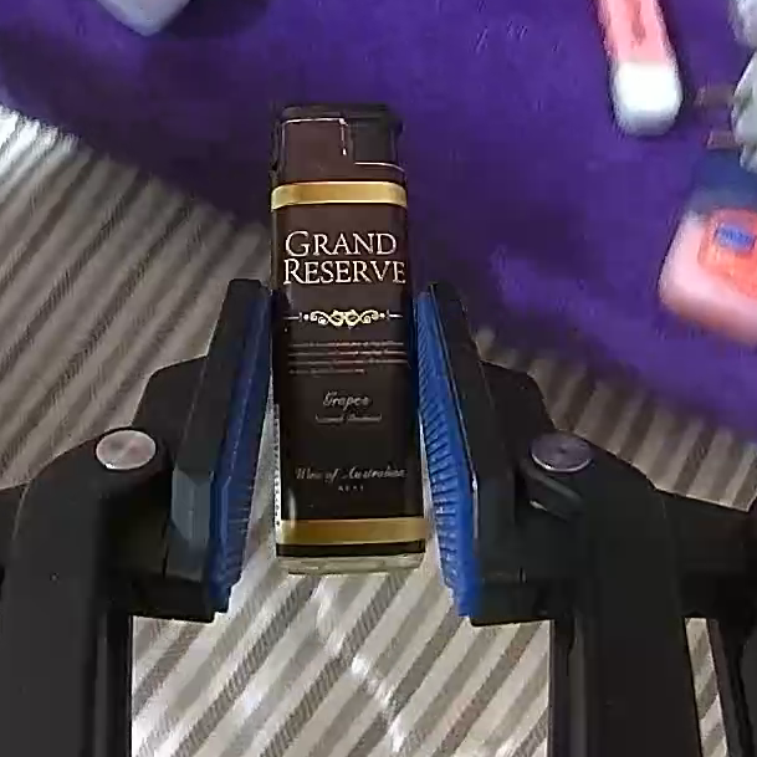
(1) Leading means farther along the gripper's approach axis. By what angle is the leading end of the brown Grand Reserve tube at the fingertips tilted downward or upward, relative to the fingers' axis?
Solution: 48 deg up.
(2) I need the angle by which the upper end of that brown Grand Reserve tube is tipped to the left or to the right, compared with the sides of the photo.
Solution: 1 deg left.
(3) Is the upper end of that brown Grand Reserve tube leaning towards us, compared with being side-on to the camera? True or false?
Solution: False.
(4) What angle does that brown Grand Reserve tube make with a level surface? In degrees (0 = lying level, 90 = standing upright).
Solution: 3 deg.
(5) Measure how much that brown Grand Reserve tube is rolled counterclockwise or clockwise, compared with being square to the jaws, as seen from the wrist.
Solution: 2 deg CCW.
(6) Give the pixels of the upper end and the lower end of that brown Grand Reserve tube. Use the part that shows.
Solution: <339, 105> and <349, 572>
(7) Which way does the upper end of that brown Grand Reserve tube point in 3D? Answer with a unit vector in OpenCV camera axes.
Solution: x=-0.03, y=-0.99, z=0.12
